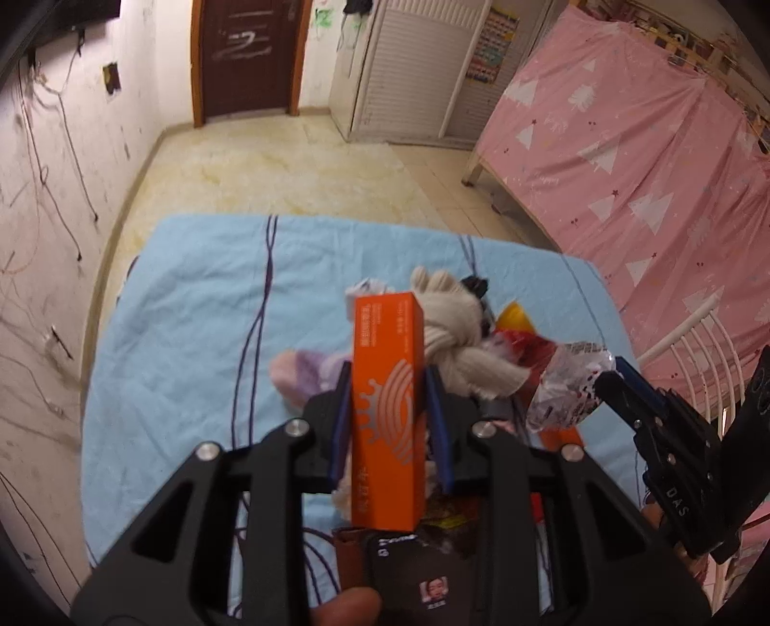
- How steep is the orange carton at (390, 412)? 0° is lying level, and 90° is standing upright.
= 16 degrees.
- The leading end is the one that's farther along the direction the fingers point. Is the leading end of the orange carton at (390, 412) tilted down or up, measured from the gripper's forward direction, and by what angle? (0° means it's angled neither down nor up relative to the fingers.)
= 56 degrees up.
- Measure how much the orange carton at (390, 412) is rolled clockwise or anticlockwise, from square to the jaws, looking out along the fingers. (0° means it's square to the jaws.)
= 1 degree clockwise.
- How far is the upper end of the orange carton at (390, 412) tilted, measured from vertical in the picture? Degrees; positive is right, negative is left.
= 1
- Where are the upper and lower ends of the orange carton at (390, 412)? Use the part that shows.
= (392, 291) and (387, 531)
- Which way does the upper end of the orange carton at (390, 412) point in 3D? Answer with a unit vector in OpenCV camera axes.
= [0.02, -0.95, 0.30]
